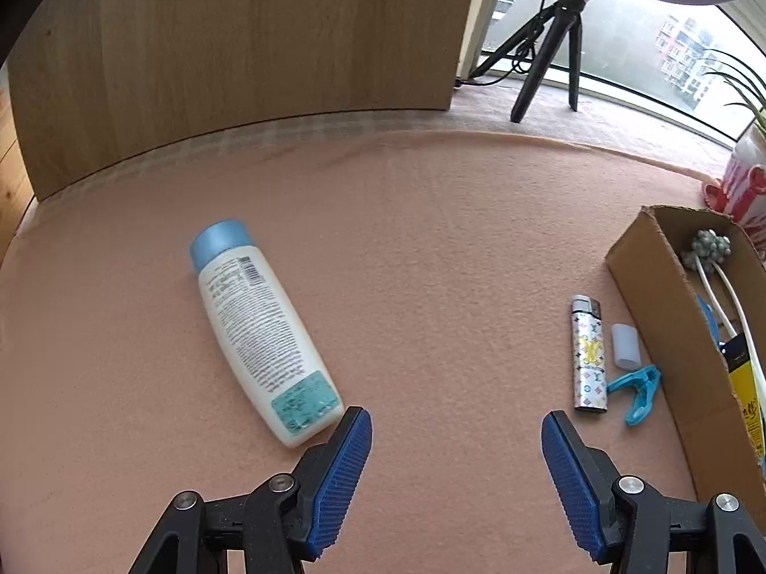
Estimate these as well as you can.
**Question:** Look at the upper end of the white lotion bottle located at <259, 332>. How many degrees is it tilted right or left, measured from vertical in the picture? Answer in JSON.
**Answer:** {"direction": "left", "degrees": 26}

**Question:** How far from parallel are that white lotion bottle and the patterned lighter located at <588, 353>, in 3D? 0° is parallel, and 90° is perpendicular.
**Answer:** 47°

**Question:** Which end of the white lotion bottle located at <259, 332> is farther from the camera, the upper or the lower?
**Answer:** upper

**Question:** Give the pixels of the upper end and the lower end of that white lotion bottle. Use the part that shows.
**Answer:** <213, 224> and <317, 434>

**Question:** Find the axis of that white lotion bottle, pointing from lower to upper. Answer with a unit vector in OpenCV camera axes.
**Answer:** [-0.54, -0.75, 0.38]

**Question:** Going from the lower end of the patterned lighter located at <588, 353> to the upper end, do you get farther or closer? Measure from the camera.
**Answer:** farther

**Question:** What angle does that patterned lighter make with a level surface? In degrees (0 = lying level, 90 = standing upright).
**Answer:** 0°

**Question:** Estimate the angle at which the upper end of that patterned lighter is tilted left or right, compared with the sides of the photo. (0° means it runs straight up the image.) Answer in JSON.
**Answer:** {"direction": "left", "degrees": 2}

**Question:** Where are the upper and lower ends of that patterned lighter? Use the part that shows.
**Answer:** <584, 294> and <589, 412>

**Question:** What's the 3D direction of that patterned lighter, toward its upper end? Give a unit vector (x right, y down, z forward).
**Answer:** [0.24, -0.81, 0.54]

